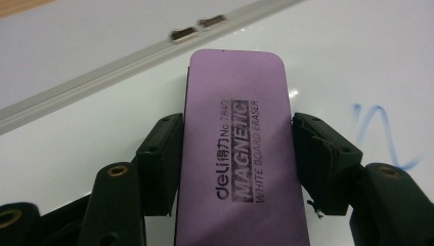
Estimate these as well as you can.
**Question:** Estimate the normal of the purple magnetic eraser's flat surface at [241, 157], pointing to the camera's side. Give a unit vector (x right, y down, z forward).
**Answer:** (0.04, -0.42, -0.91)

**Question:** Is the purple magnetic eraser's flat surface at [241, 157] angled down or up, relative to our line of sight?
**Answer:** up

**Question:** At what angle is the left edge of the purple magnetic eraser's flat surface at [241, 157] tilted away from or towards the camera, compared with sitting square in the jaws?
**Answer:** 2° towards the camera

